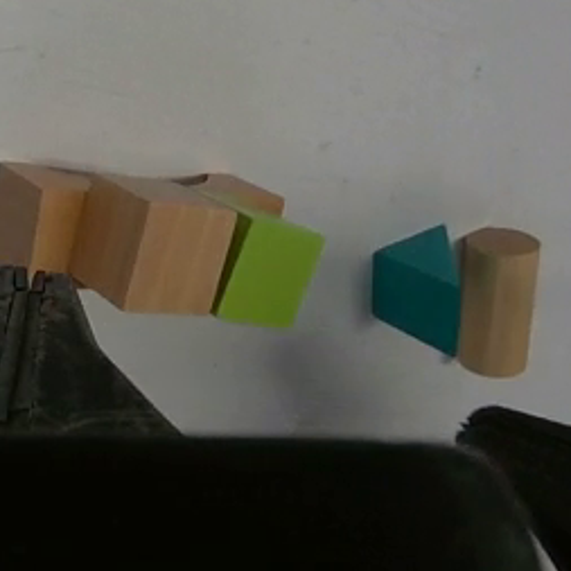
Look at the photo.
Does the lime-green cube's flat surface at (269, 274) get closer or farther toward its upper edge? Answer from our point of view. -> closer
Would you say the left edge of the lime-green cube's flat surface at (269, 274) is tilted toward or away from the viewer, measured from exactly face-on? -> toward
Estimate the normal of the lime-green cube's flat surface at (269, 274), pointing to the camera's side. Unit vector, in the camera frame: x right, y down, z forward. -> (0.66, 0.36, -0.67)
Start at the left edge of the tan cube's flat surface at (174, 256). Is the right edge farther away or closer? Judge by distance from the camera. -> farther away
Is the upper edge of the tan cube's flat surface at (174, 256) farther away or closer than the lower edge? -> closer
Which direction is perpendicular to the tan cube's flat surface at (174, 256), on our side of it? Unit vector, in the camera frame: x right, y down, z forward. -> (0.63, 0.36, -0.69)
